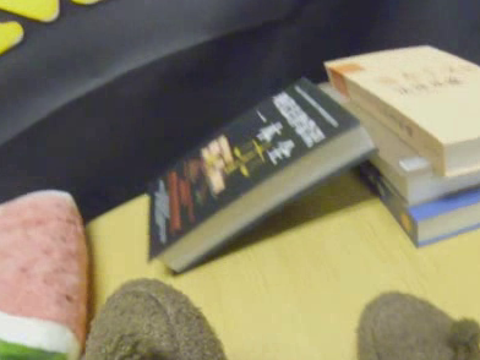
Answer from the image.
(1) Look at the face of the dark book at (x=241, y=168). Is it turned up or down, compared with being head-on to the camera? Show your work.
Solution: Normal (right, down, forward): x=-0.61, y=-0.58, z=-0.54
Result: Up.
